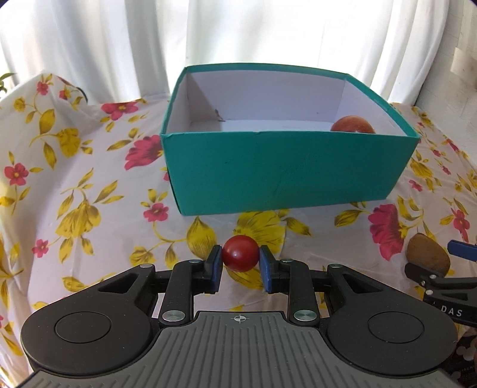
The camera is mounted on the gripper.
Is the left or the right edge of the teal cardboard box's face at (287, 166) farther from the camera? right
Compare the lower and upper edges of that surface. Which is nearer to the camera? upper
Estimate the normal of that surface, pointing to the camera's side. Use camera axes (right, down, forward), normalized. (0.11, 0.76, -0.65)
